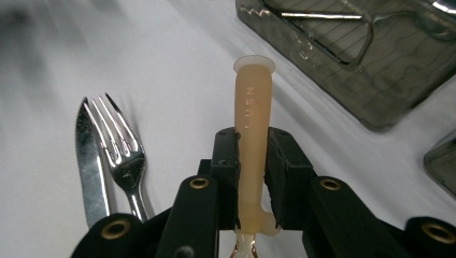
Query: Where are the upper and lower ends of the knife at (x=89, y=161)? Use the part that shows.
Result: (x=81, y=98) and (x=98, y=225)
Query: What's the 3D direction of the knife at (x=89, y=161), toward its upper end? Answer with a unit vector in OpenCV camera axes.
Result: (-0.40, -0.78, 0.48)
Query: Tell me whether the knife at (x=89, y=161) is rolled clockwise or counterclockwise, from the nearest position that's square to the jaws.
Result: CCW
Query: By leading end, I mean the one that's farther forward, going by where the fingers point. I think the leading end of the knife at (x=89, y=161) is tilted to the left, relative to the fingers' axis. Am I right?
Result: yep
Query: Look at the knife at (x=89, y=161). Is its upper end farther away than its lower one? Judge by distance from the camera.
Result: yep
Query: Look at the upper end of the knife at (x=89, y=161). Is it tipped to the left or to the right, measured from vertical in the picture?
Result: left
